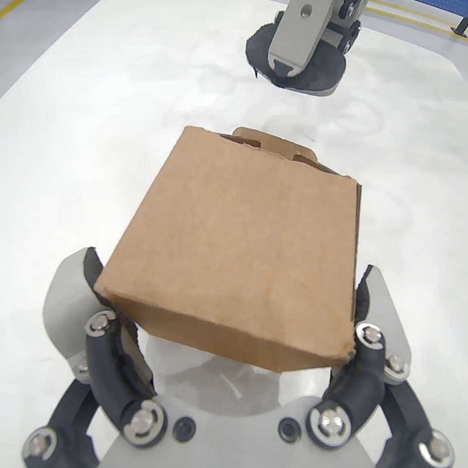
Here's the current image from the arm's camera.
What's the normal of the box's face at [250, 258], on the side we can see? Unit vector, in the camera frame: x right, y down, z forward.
x=0.08, y=-0.52, z=-0.85
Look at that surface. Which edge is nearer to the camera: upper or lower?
The lower edge
